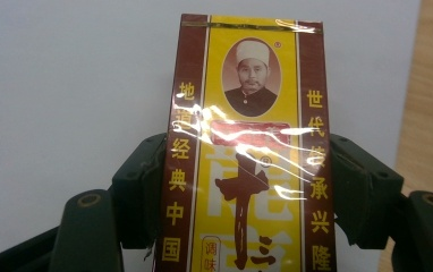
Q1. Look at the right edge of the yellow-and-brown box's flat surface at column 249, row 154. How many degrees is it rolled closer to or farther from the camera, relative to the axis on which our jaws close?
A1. Closer to the camera by 1°

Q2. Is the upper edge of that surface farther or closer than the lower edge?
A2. Farther

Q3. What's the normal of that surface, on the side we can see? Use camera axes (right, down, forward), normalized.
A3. (-0.03, -0.24, -0.97)

